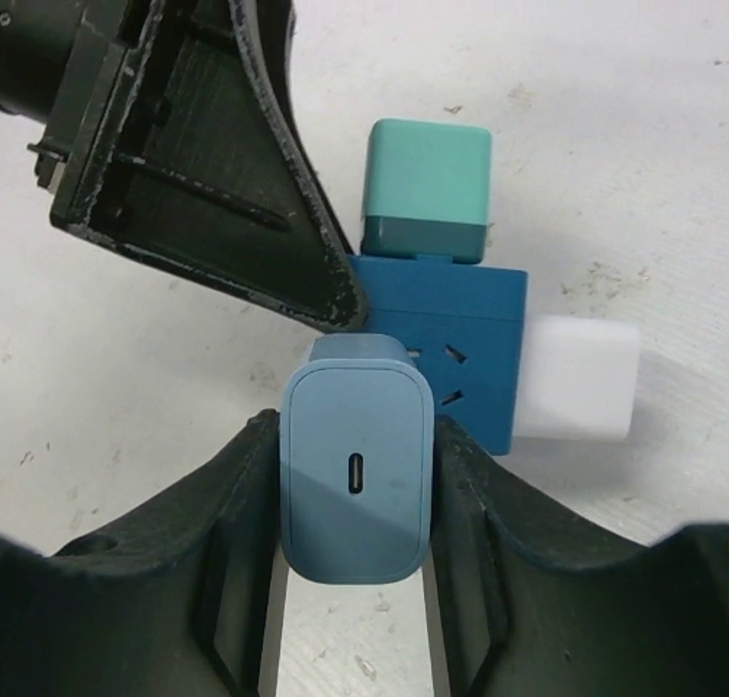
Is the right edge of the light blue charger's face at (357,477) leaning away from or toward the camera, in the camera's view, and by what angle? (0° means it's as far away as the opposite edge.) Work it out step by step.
Normal (right, down, forward): (0.03, 0.13, -0.99)
Result: Away by 1 degree
